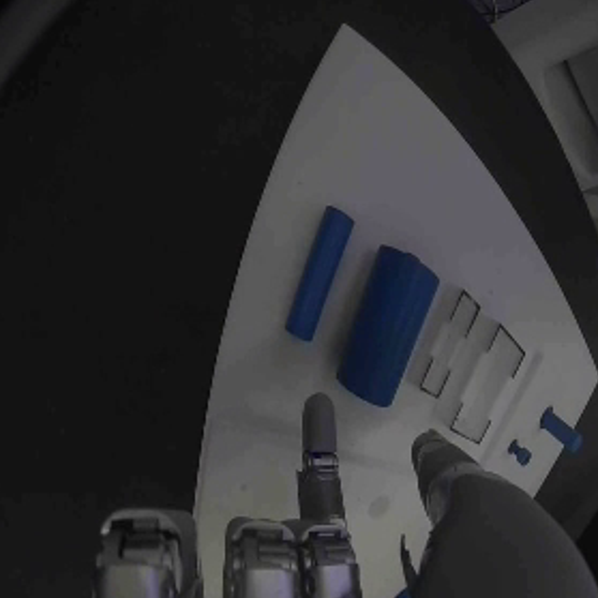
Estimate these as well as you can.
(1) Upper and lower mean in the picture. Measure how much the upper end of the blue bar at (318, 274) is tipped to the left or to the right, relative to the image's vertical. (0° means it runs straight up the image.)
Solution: Right by 20 deg
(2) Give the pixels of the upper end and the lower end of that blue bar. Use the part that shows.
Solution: (341, 212) and (297, 336)
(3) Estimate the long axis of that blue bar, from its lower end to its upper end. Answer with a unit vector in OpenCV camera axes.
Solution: [0.37, -0.93, -0.02]
